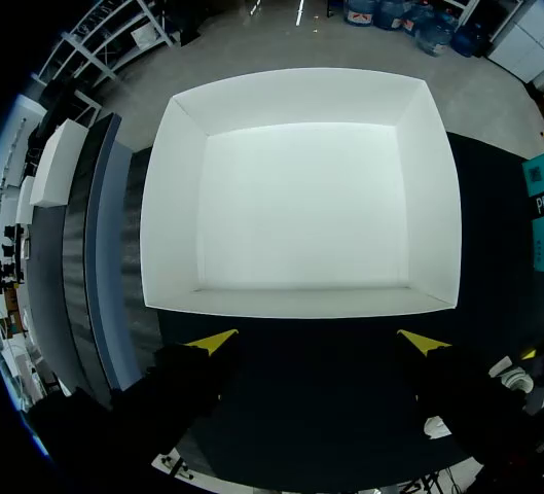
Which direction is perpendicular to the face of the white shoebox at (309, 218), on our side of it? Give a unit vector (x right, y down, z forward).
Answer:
[-0.21, -0.02, -0.98]
